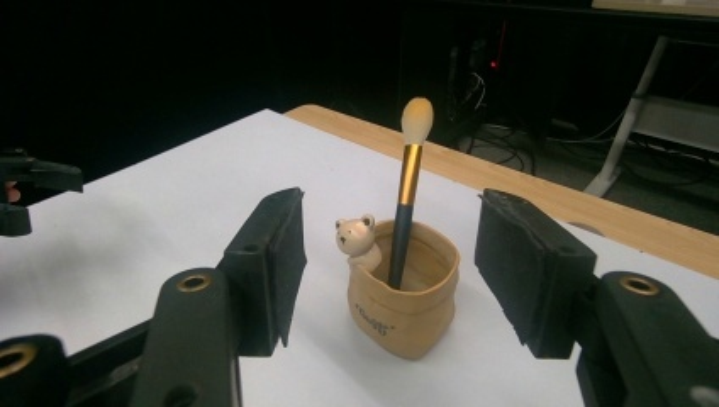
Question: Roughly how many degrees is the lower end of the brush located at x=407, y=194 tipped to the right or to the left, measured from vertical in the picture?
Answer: Left by 8°

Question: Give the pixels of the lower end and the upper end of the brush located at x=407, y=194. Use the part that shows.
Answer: x=393, y=288 and x=420, y=98

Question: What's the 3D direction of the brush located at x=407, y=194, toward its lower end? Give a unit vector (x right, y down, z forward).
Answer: (-0.14, 0.99, 0.02)

